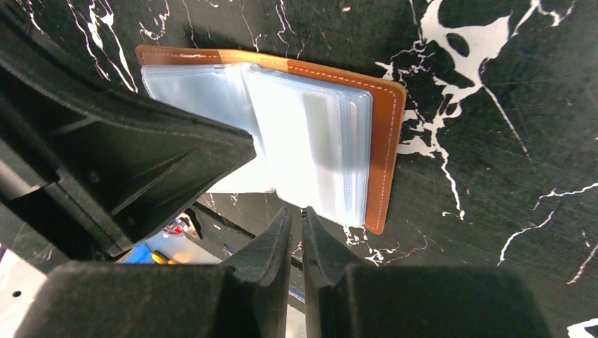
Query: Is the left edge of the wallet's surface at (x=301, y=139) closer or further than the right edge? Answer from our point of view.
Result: Further.
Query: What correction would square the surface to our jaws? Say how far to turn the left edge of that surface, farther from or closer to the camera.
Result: Turn it closer to the camera by 33 degrees.
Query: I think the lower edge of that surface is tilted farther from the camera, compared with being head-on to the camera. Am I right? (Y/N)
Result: Y
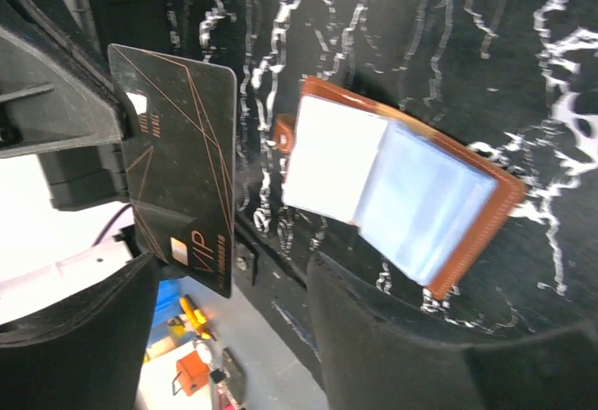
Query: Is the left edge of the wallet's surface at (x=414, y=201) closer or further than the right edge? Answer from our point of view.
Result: Further.
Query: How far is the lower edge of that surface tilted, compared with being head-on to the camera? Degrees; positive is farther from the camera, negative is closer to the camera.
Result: 20
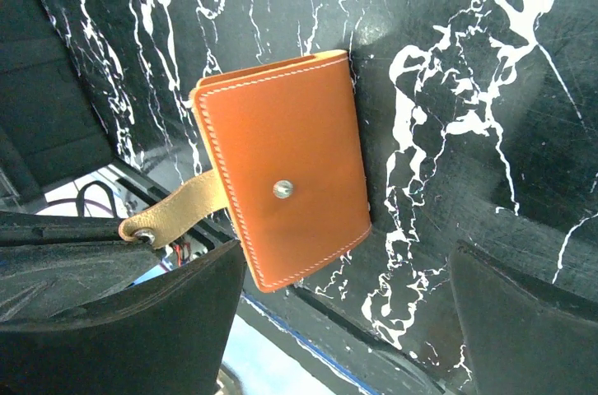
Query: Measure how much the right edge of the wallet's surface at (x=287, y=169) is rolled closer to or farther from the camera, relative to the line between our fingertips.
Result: Farther by 36 degrees.
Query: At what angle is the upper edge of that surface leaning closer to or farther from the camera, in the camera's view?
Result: Closer by 18 degrees.
